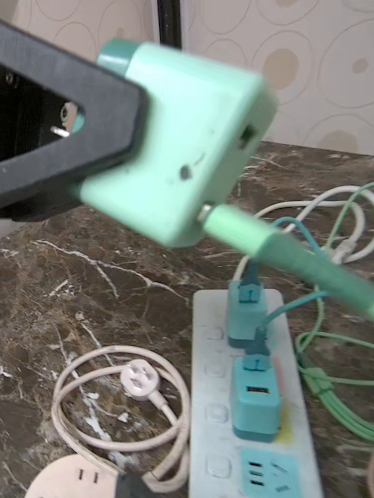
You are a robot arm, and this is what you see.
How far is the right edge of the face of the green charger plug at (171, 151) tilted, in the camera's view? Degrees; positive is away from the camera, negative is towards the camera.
-17
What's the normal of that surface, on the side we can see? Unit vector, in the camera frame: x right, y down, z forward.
x=-0.24, y=0.01, z=-0.97
